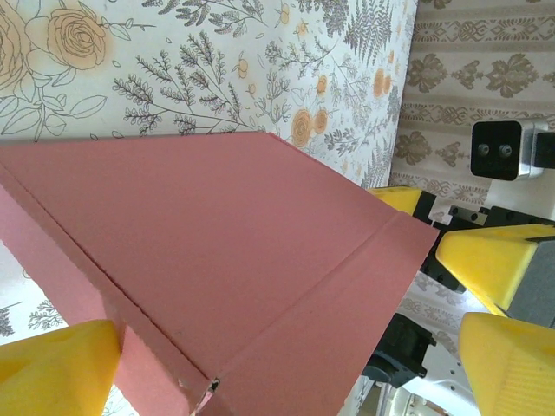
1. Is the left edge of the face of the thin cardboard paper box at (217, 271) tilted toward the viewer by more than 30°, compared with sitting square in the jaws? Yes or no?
No
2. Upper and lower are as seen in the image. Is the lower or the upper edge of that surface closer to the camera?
Lower
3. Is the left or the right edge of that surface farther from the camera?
Right
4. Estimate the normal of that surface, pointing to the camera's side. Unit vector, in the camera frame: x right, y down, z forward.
(0.33, -0.83, -0.45)
